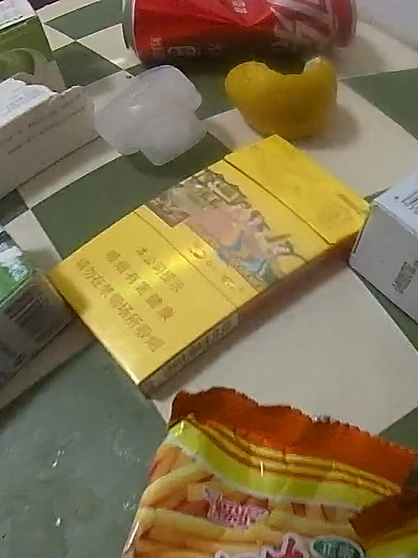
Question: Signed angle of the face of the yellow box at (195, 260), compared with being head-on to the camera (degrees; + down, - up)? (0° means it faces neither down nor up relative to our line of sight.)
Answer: -35

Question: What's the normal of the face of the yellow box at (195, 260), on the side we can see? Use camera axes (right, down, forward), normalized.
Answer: (-0.05, -0.53, -0.85)

